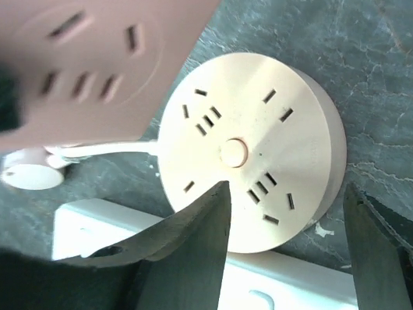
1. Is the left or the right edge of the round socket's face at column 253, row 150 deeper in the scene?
Left
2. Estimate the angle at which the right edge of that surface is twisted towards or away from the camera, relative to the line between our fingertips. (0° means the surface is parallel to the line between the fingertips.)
22° towards
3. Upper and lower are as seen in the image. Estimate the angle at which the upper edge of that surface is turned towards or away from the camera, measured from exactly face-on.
1° towards
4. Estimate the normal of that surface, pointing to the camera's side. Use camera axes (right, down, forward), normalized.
x=-0.59, y=0.03, z=-0.80
